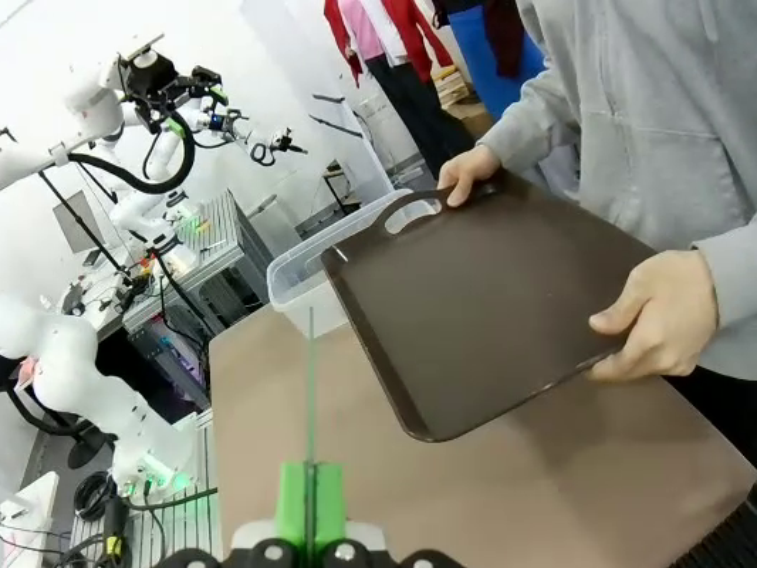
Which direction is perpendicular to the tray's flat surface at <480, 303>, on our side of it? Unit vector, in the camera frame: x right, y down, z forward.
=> (-0.39, -0.78, -0.49)
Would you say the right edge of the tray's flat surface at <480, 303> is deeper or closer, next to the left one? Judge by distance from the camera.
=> Closer.
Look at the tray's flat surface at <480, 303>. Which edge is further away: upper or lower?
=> Upper.
